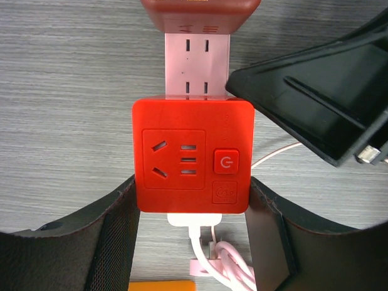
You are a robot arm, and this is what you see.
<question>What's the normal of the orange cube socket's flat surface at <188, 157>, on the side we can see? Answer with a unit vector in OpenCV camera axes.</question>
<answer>x=-0.03, y=0.27, z=-0.96</answer>
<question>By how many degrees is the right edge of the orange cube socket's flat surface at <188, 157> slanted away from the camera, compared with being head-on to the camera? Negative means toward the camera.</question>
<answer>-3</answer>
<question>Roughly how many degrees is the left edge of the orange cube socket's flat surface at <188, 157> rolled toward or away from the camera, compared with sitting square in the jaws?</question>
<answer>1° away from the camera.</answer>
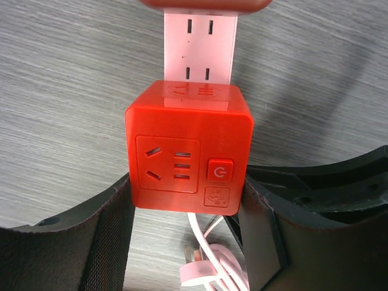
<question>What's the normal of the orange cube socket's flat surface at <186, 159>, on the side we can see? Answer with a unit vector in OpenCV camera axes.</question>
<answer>x=-0.05, y=0.39, z=-0.92</answer>
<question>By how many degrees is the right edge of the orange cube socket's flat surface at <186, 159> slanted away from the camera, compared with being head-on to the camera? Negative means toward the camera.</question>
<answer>-5</answer>
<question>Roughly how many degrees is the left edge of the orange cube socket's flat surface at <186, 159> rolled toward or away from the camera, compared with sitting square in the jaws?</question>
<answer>3° away from the camera.</answer>
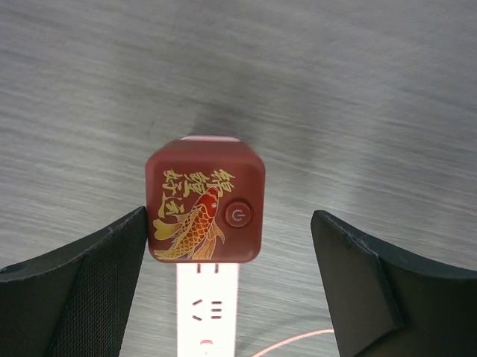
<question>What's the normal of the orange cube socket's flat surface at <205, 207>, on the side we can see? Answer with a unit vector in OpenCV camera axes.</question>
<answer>x=0.10, y=0.18, z=-0.98</answer>
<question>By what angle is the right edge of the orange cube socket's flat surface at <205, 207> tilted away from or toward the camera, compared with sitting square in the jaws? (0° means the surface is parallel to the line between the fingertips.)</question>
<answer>5° away from the camera.</answer>
